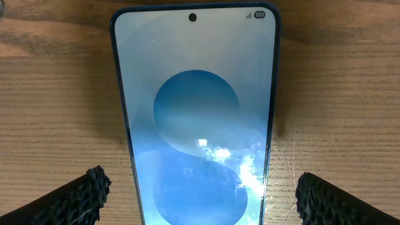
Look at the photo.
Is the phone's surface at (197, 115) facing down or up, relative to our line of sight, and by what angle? 21 deg down
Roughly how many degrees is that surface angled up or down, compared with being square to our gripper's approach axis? 6 deg up
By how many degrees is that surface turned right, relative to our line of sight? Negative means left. -3
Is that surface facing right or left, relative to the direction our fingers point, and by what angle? 2 deg left
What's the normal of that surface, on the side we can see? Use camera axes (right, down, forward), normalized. [-0.04, 0.34, -0.94]
